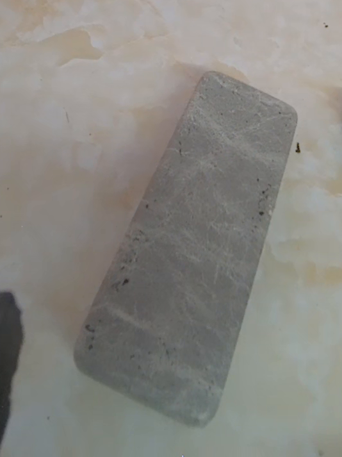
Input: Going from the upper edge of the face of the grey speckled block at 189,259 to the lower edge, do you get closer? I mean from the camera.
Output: yes
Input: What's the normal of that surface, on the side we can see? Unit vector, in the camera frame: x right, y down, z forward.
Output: [0.12, -0.28, -0.95]
